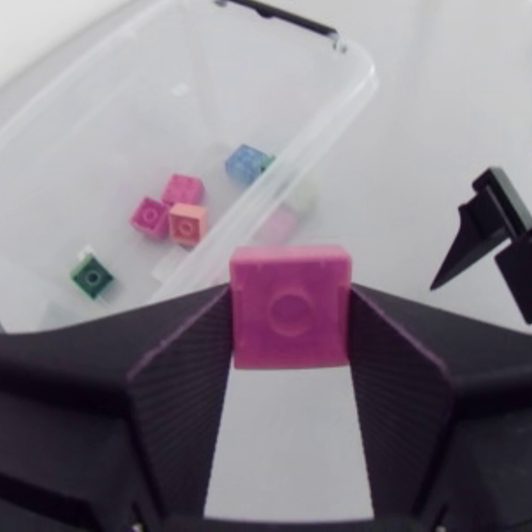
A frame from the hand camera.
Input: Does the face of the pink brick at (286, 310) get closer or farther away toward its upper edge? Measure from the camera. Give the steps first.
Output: Normal (right, down, forward): [-0.04, 0.25, -0.97]
Result: closer
